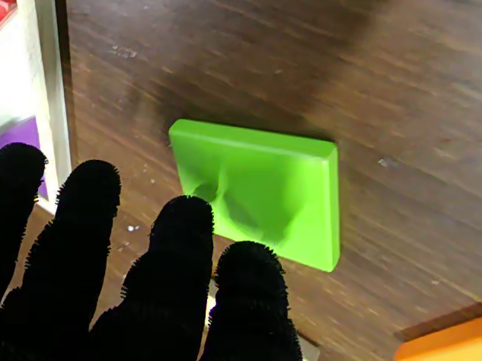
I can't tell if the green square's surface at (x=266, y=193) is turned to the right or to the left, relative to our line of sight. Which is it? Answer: To the left.
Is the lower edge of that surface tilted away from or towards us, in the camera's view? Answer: Away from us.
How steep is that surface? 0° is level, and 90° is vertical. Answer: 1 degree.
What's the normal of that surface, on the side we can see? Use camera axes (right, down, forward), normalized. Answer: [-0.43, 0.65, -0.63]
